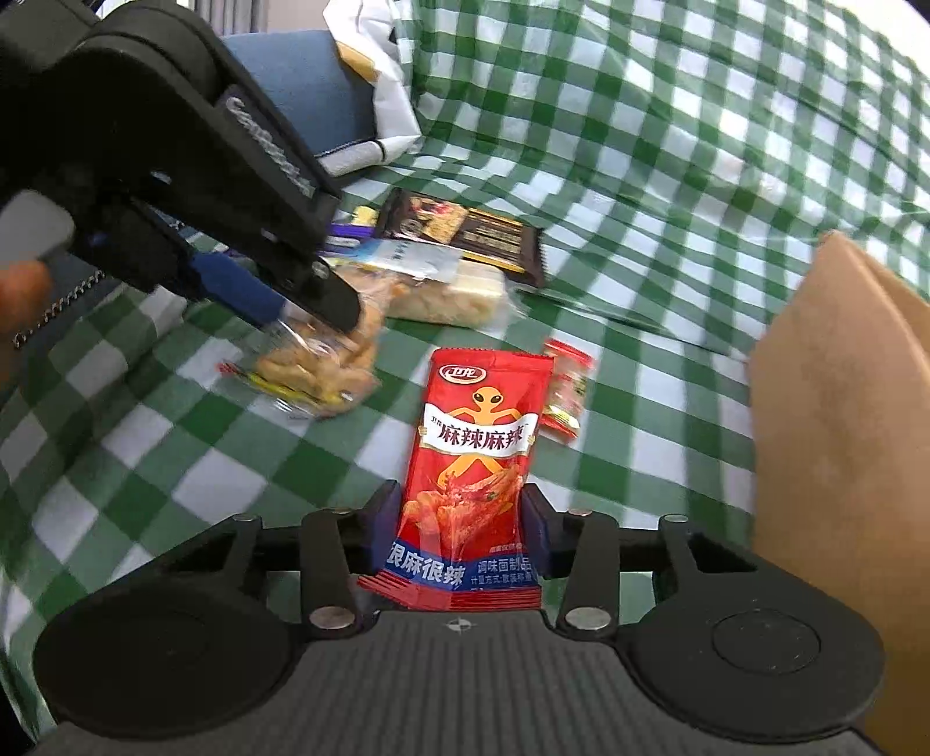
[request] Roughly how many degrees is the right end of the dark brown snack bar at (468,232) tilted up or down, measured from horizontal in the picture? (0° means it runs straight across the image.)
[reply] Down by 21 deg.
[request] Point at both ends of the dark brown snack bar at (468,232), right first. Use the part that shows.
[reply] (552,266) and (383,203)
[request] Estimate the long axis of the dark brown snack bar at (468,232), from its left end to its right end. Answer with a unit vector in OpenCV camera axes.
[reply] (0.93, 0.32, 0.17)
